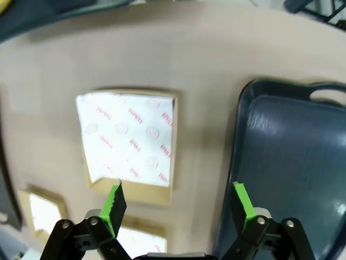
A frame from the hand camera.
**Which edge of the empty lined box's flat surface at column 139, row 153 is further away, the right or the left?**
Left

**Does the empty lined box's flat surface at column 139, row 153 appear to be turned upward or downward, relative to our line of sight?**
Down

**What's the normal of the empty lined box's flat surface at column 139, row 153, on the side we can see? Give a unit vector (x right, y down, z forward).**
[-0.16, 0.22, -0.96]

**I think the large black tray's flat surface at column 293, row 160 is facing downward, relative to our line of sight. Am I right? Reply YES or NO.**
YES

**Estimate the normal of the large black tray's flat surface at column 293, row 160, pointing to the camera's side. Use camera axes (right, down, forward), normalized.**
[-0.16, 0.21, -0.97]

